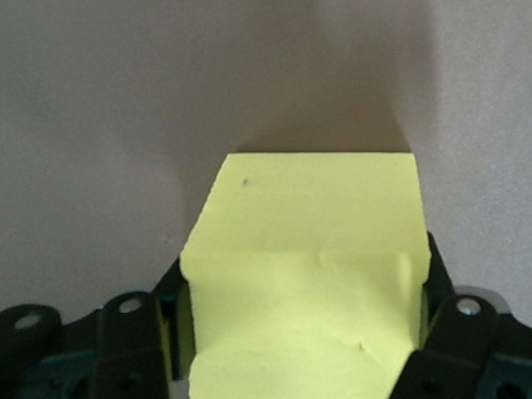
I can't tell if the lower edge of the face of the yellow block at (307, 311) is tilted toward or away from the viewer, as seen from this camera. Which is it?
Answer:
Away.
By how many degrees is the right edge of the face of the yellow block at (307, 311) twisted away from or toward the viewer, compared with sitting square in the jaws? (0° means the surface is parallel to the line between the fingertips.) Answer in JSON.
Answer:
{"direction": "none", "degrees": 0}
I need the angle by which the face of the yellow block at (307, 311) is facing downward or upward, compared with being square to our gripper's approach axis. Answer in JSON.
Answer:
{"direction": "down", "degrees": 6}
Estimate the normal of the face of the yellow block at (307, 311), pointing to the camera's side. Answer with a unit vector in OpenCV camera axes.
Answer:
[-0.15, 0.41, -0.90]
